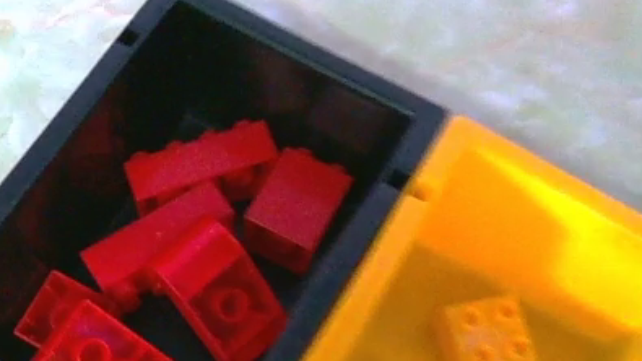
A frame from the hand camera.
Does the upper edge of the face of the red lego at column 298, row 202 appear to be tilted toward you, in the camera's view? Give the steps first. Normal (right, down, forward): x=0.19, y=-0.48, z=-0.86
Result: No
